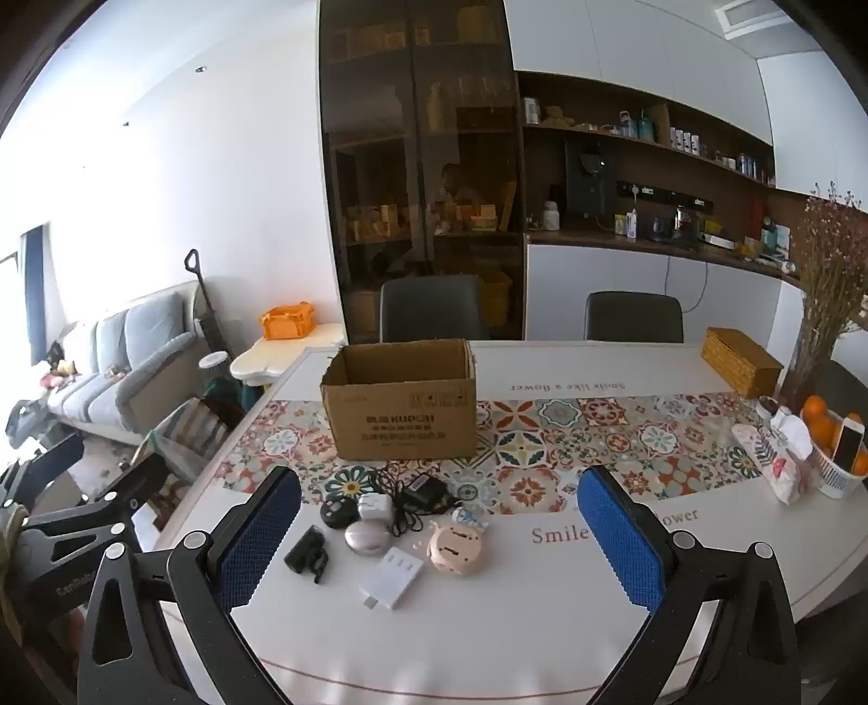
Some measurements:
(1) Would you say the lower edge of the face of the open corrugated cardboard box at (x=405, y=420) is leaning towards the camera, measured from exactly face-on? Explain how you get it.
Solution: Normal (right, down, forward): [-0.03, 0.44, -0.90]
Result: nope
